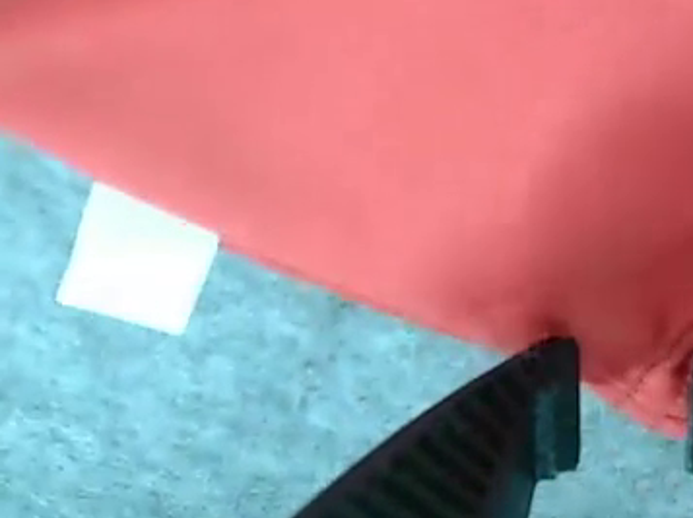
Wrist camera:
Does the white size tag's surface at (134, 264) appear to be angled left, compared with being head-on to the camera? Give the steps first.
Normal (right, down, forward): x=-0.36, y=0.63, z=-0.69
Result: Yes.
